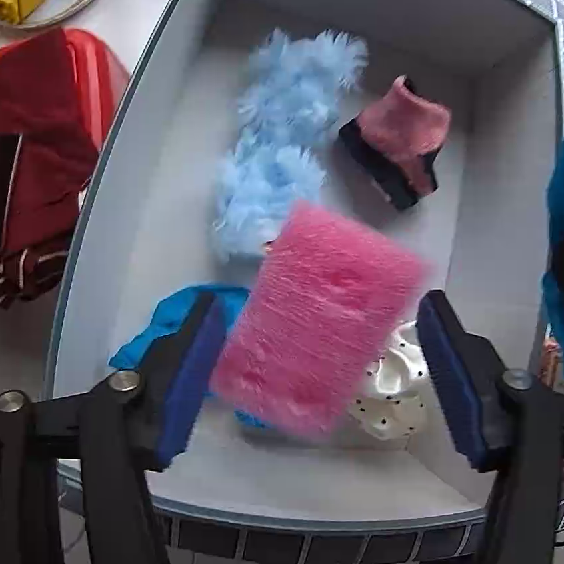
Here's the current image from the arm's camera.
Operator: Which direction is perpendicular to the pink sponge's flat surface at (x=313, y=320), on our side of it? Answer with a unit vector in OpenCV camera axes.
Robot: x=-0.12, y=0.20, z=-0.97
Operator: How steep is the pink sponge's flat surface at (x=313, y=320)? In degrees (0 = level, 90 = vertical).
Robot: 18°.
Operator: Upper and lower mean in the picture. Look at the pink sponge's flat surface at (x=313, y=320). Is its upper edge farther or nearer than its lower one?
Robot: Nearer.
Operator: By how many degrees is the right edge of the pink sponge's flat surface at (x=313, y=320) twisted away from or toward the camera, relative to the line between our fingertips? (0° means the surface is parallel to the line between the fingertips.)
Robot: 2° toward.
